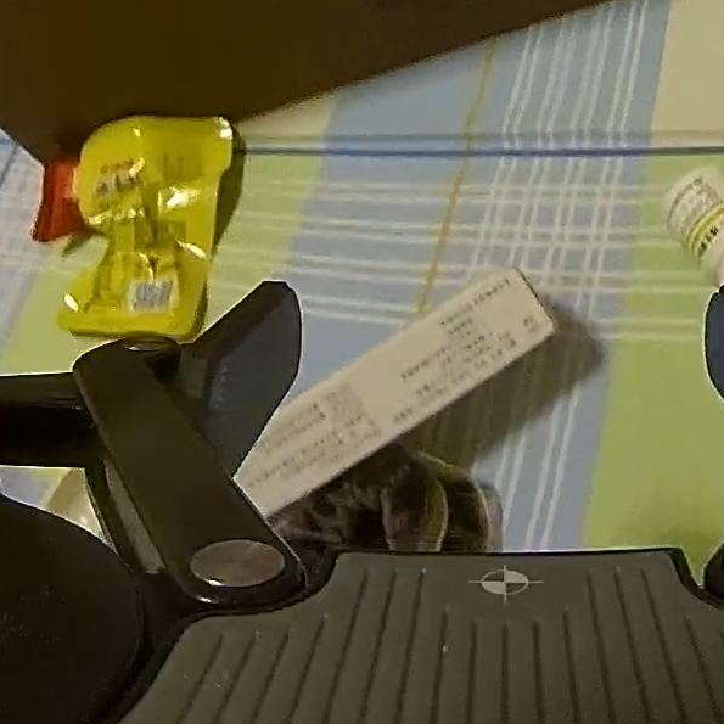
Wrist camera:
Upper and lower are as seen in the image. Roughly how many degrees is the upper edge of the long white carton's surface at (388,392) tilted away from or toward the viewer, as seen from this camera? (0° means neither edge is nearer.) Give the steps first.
Normal (right, down, forward): (0.00, 0.09, -1.00)
Result: 7 degrees toward

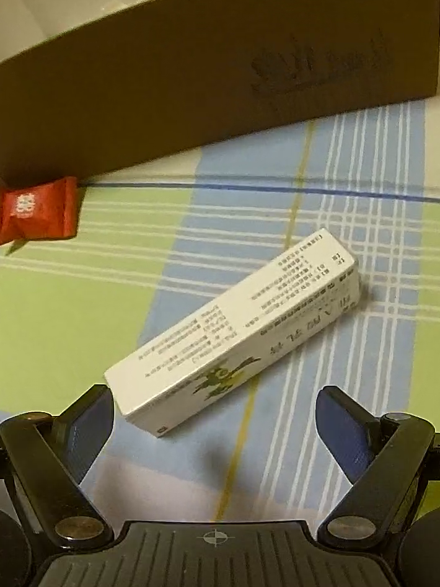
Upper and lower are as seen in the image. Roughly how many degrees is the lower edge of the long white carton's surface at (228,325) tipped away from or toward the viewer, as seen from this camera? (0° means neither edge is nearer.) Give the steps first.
Normal (right, down, forward): (-0.25, -0.44, -0.86)
Result: 23 degrees toward

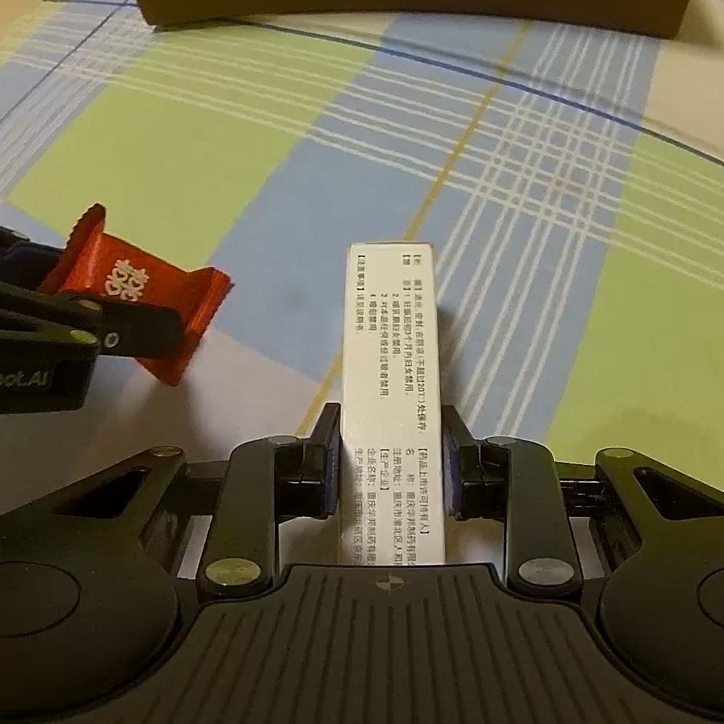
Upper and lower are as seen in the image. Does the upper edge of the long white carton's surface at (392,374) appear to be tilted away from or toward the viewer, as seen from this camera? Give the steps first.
Normal (right, down, forward): (-0.08, -0.34, -0.94)
Result: away

